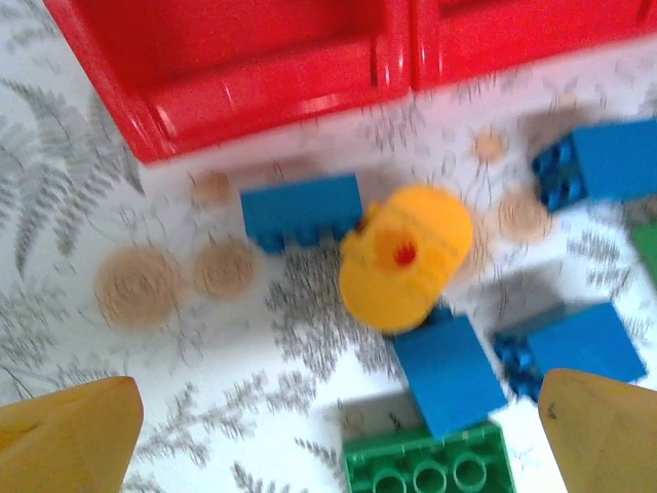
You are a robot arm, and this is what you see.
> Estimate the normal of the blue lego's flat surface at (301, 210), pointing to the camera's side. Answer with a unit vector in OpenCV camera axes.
[-0.01, -0.13, -0.99]
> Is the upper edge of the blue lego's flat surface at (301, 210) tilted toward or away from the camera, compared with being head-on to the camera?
away
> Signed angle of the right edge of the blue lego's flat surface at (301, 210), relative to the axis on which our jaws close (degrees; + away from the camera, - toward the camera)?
1
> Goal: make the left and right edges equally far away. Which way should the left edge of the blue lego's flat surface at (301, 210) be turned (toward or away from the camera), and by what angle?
turn it 4 degrees toward the camera
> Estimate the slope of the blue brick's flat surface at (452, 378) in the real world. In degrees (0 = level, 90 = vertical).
1 degree
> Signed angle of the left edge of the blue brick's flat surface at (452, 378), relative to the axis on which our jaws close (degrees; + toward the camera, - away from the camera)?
0
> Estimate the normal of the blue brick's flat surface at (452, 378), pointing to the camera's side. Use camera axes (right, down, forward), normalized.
[-0.02, -0.16, -0.99]
